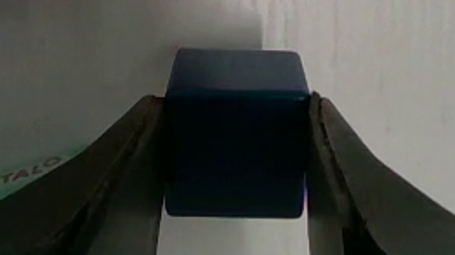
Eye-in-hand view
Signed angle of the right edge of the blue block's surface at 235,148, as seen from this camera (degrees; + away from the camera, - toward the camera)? 1
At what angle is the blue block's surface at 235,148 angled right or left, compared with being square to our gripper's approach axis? 5 deg right
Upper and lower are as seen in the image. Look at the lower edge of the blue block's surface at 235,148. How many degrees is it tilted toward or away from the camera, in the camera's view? 26 deg away from the camera
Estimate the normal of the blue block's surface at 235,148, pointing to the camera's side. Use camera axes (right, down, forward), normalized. [0.01, 0.41, -0.91]
